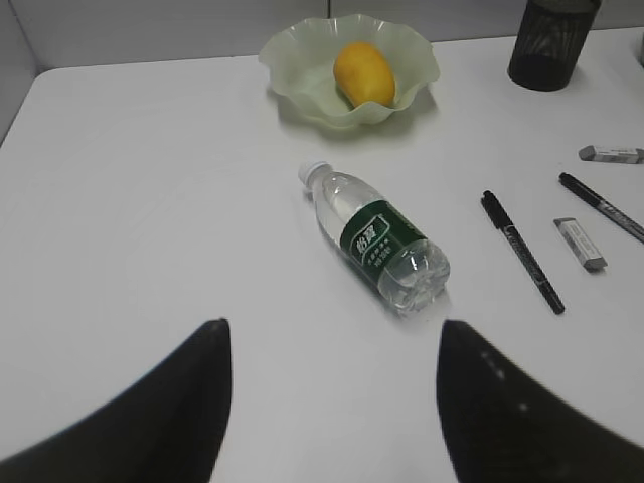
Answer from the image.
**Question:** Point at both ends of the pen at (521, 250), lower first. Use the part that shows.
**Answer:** (562, 312) and (483, 192)

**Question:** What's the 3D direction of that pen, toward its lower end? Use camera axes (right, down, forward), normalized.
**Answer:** (0.23, 0.74, -0.63)

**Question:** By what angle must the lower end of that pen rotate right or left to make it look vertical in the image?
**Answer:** Turn it left by 33°.

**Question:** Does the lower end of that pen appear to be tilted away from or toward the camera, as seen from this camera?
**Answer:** Toward the camera.

